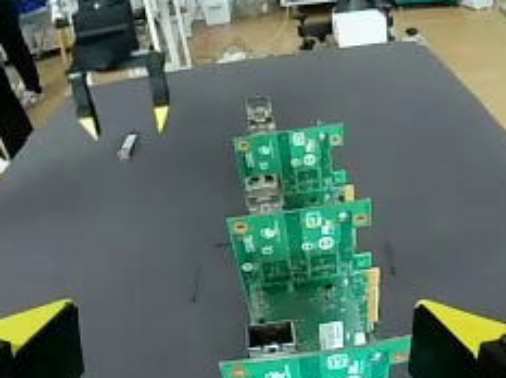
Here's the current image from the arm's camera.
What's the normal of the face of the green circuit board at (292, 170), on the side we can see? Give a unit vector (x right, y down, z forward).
(0.00, 0.60, -0.80)

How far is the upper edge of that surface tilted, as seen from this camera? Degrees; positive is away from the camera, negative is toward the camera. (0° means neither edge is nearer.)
-35

